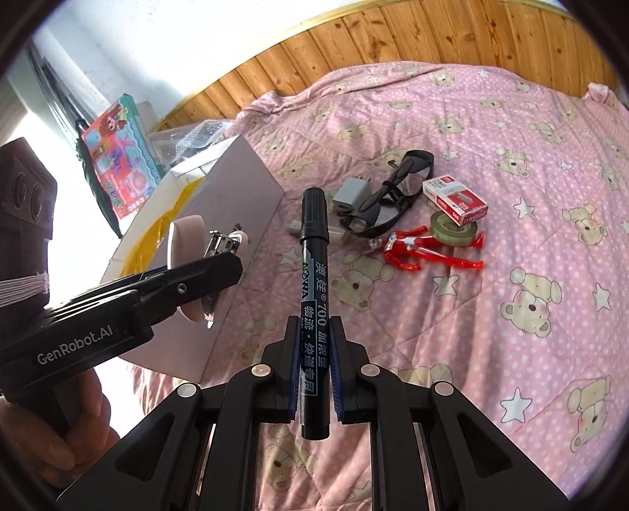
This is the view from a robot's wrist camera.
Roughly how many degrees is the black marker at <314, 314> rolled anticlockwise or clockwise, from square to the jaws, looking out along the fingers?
anticlockwise by 1 deg
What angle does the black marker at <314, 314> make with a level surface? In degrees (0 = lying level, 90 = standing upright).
10 deg
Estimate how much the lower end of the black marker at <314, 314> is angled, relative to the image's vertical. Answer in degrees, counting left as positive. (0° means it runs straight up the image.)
-1
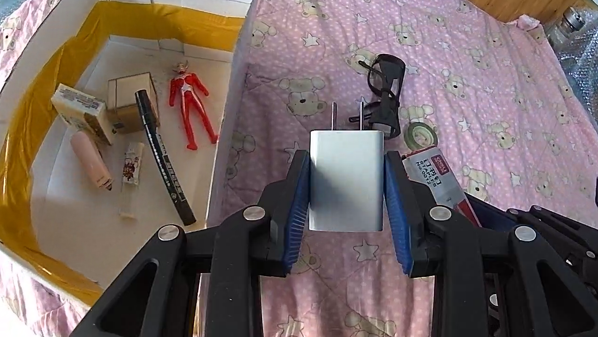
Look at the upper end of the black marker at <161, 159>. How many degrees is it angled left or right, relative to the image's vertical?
left by 21 deg
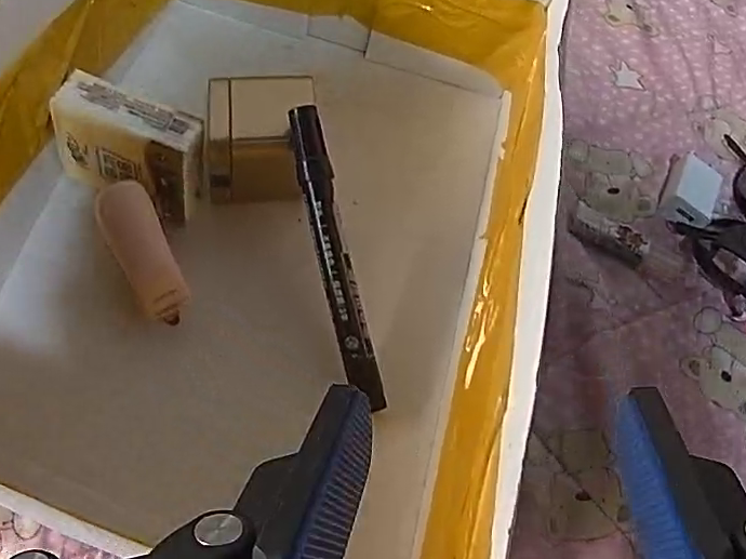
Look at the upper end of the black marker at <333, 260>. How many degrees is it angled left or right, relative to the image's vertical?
left by 14 deg
